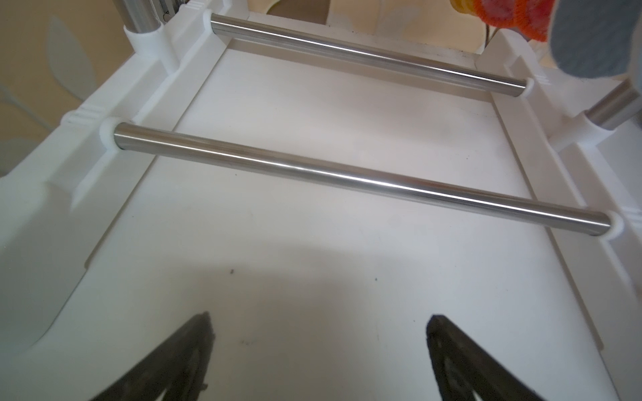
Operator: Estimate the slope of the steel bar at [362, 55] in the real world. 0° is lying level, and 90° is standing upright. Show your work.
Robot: Ends: right [523, 91]; left [211, 22]
Axis, left to right (right, down, forward): (0.98, 0.18, 0.04)
Up: (0.12, -0.51, -0.85)
Result: 1°
